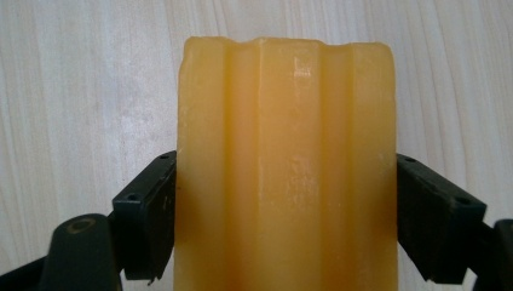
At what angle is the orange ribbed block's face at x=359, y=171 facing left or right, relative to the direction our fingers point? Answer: 0°
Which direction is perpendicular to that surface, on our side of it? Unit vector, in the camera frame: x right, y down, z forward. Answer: [0.00, -0.04, -1.00]
